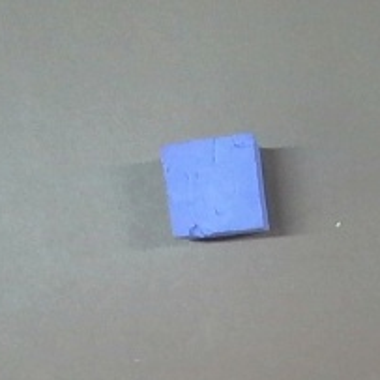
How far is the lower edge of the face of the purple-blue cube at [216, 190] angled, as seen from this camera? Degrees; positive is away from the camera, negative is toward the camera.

-5

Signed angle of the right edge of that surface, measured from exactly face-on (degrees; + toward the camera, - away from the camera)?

7

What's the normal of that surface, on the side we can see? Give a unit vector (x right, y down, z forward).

x=-0.15, y=-0.08, z=-0.99

